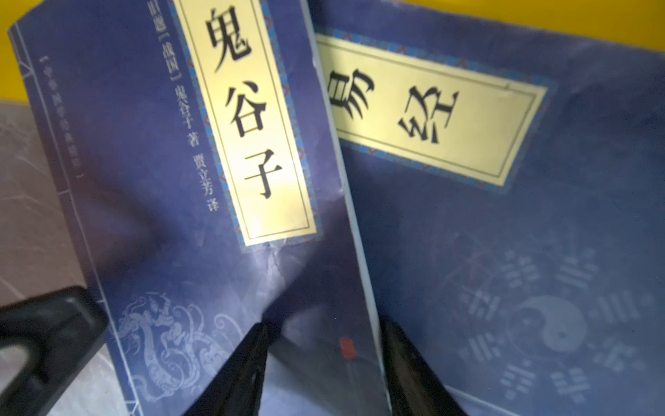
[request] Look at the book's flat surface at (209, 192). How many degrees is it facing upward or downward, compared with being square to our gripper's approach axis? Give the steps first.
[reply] Normal (right, down, forward): (-0.19, 0.21, -0.96)
Fingers: (-0.04, -0.47, 0.88)
Result: up by 16°
